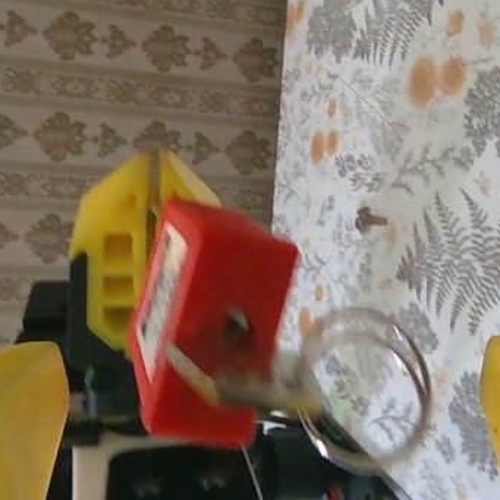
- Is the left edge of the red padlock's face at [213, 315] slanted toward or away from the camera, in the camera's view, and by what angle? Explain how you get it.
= Normal (right, down, forward): (0.09, 0.24, -0.97)
Result: 2° toward the camera.
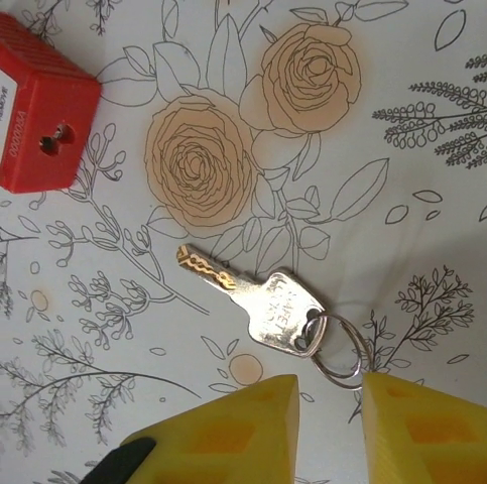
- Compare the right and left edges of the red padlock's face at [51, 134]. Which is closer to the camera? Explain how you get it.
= Normal (right, down, forward): (0.73, 0.58, -0.35)
Result: The left edge.
